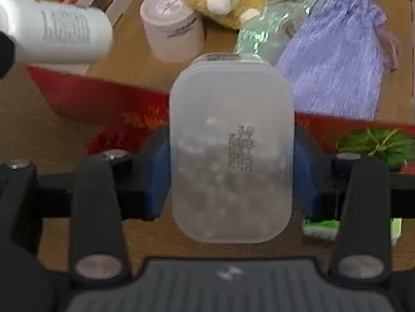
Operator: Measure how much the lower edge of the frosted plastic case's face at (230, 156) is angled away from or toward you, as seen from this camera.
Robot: Away by 12 degrees.
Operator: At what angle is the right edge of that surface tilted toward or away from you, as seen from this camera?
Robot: 0 degrees.
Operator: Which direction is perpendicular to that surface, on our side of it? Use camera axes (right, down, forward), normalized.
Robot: (-0.05, 0.21, -0.98)
